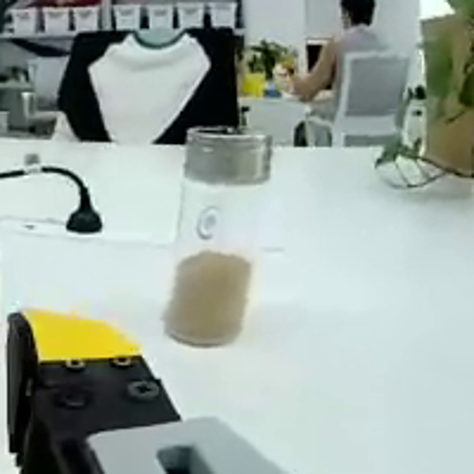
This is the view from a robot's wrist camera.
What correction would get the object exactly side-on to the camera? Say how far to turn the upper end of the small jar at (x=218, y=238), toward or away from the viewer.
turn it 20 deg away from the viewer
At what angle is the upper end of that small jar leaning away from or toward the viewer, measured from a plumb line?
1 deg toward the viewer
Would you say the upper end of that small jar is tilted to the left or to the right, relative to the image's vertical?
to the right
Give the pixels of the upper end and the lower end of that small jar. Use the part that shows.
(x=229, y=128) and (x=196, y=345)
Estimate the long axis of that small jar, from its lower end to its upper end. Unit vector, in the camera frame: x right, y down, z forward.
(0.12, -0.94, -0.33)
